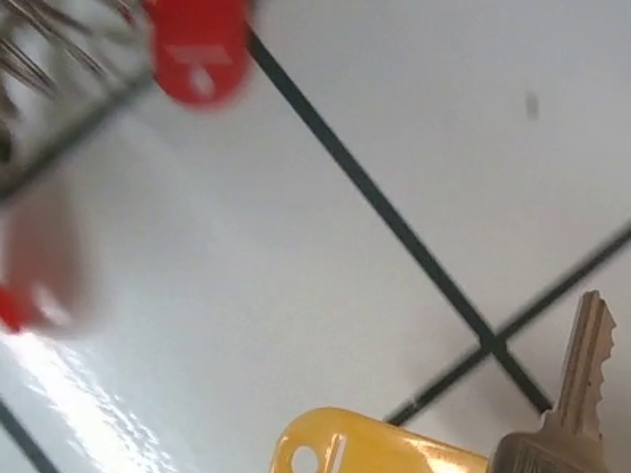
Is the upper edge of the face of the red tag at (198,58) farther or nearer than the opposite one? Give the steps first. Normal (right, down, forward): x=-0.28, y=-0.16, z=-0.95
Result: farther
